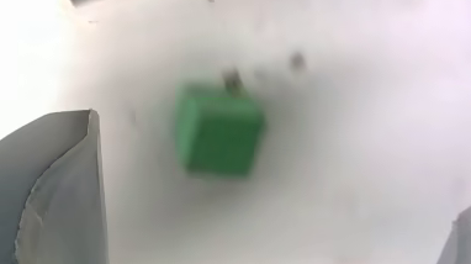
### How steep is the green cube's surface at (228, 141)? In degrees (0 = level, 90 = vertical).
7°.

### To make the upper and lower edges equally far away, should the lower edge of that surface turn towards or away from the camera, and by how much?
Turn it towards the camera by 33°.

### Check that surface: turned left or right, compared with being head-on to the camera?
Right.

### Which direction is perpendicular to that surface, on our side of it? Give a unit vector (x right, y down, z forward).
[0.19, 0.52, -0.83]

